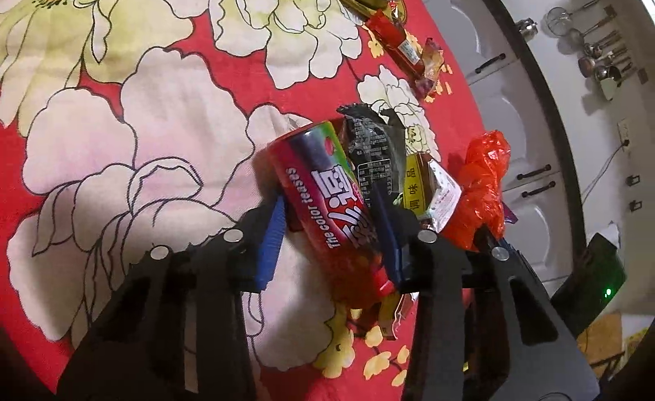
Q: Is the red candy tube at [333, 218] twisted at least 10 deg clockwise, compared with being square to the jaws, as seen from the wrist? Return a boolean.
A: false
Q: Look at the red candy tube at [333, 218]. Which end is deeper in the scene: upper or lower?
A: lower
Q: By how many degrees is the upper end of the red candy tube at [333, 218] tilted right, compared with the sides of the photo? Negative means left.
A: -23
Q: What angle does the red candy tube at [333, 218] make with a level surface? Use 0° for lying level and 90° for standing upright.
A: 1 deg
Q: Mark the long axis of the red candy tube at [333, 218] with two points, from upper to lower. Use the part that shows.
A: [298, 129] and [371, 305]
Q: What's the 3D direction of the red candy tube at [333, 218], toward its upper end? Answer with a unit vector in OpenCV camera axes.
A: [-0.36, -0.90, -0.22]
